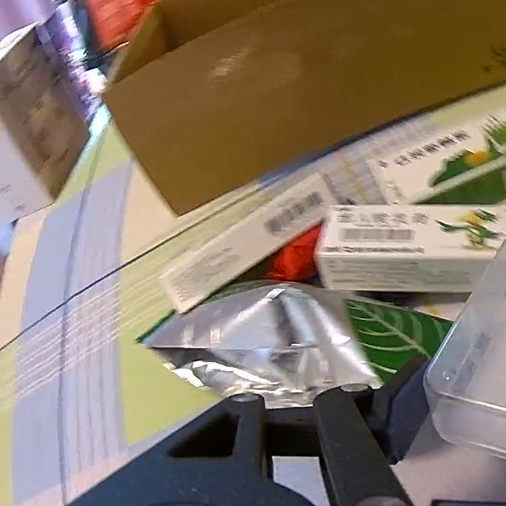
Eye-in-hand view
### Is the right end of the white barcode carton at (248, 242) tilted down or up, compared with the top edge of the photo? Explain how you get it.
Ends: right (331, 190); left (168, 296)
Result: up

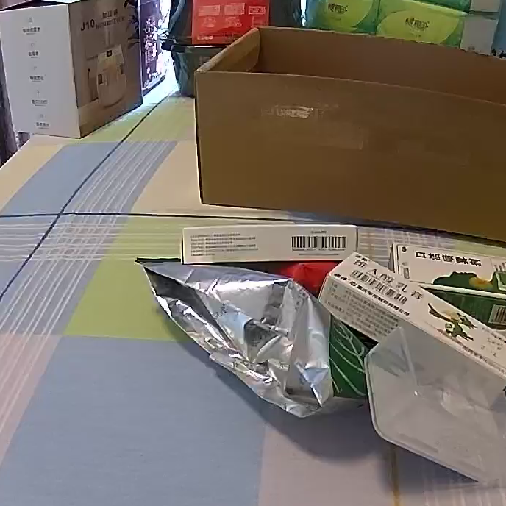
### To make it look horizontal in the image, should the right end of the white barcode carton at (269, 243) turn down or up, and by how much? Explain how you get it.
Ends: right (357, 243); left (181, 246)
Result: turn it 1° down

